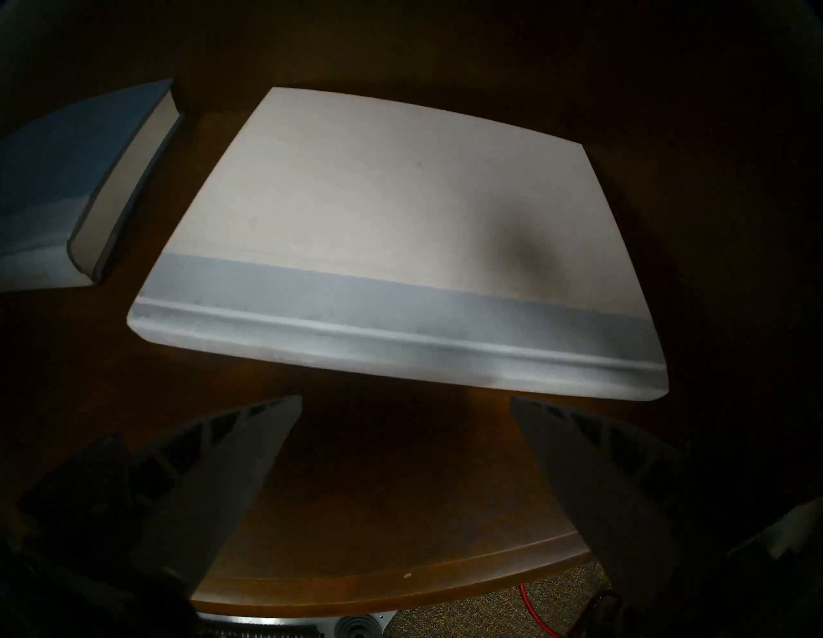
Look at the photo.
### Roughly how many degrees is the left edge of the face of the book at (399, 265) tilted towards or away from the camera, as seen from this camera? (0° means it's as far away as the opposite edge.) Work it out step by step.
Normal (right, down, forward): [0.15, -0.46, -0.87]
Result: 9 degrees towards

